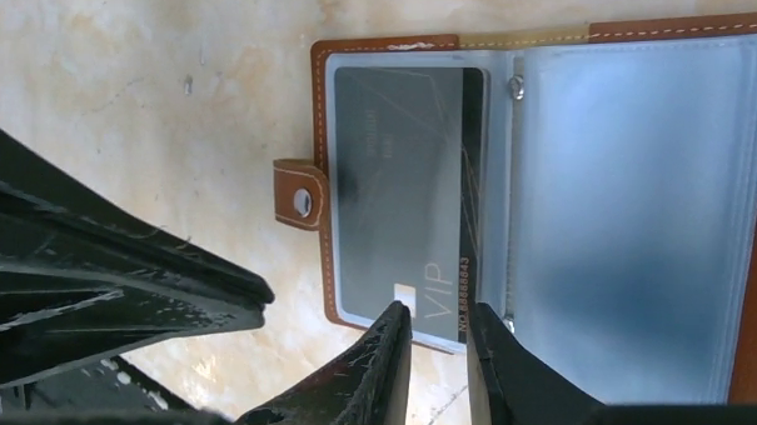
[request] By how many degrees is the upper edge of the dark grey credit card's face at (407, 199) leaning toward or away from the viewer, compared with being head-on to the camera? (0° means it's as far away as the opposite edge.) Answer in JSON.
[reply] {"direction": "toward", "degrees": 10}
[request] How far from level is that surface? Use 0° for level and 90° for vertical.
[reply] 1 degree
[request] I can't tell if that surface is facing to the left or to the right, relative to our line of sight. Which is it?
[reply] left
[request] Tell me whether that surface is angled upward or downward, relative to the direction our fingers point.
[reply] up
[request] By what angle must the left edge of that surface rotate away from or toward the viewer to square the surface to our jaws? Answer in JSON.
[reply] {"turn": "toward", "degrees": 30}
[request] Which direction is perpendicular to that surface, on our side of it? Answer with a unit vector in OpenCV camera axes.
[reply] (-0.60, 0.17, -0.78)
